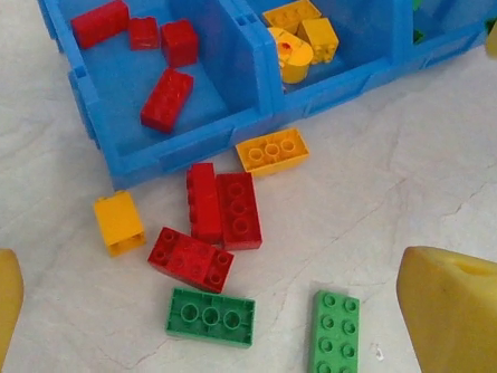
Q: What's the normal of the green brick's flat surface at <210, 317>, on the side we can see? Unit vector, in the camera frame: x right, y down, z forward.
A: [0.12, -0.38, -0.92]
